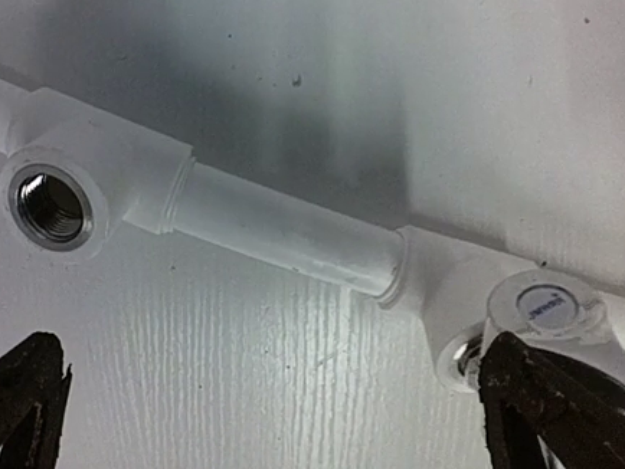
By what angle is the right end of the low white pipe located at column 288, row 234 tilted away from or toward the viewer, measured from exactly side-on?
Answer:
away from the viewer by 8°
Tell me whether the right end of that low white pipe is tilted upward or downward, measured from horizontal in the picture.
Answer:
downward
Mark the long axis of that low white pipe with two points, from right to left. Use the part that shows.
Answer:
column 397, row 271 and column 180, row 194
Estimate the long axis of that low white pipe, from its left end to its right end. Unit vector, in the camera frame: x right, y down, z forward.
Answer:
(0.93, 0.33, 0.18)
